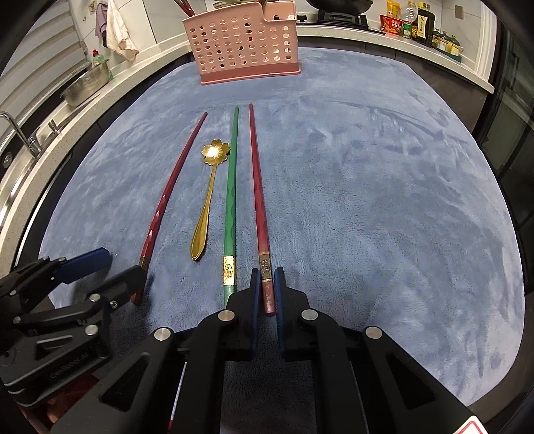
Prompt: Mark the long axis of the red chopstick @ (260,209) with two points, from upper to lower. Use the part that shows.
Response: (251,103) and (270,315)

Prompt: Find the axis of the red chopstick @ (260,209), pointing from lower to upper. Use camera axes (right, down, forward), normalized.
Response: [-0.09, -0.83, 0.54]

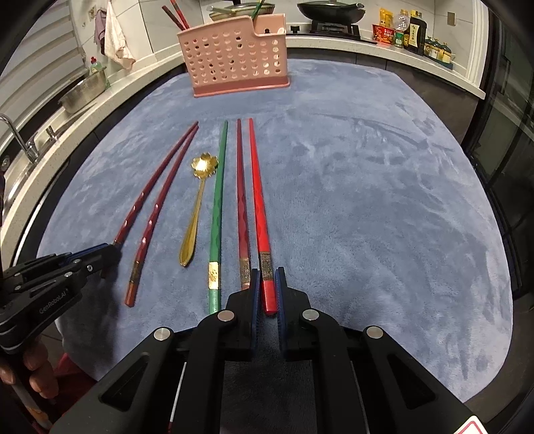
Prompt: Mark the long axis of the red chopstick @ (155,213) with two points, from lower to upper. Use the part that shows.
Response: (128,306) and (198,125)

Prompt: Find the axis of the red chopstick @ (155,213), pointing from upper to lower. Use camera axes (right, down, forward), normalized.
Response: [-0.06, 0.83, -0.56]

